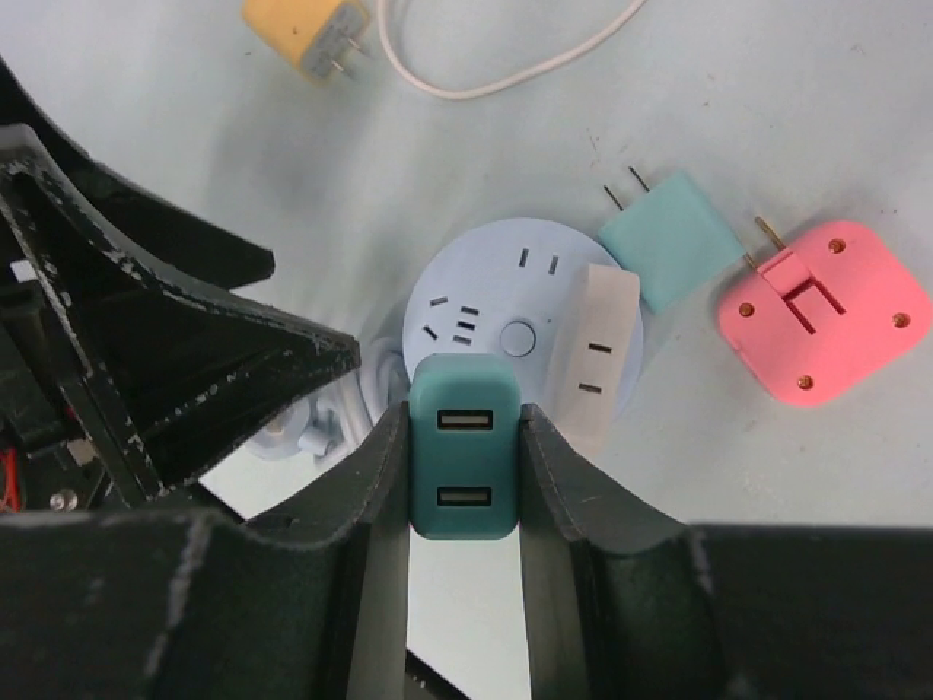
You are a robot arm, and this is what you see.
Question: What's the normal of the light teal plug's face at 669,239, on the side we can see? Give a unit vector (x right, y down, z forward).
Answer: (-0.30, 0.02, -0.96)

